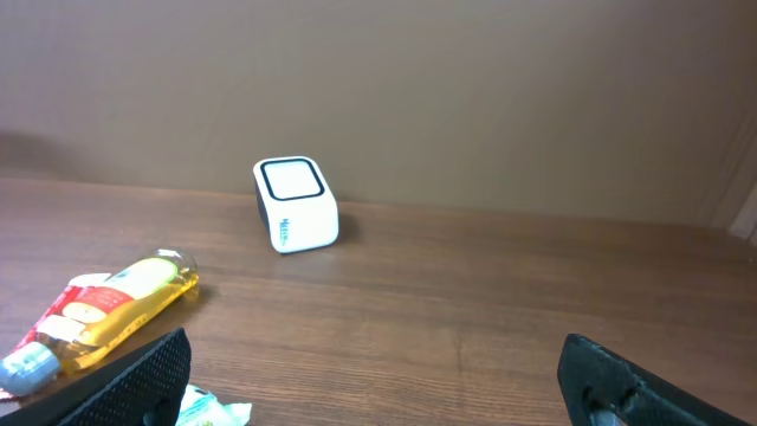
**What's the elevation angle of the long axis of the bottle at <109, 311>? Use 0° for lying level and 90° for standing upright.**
3°

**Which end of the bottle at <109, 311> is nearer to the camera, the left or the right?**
Left

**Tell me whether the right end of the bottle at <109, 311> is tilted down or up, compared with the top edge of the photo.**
Up

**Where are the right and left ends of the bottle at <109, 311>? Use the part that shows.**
<189, 254> and <1, 387>

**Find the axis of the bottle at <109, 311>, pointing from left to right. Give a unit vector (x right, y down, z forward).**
[0.35, -0.45, 0.82]

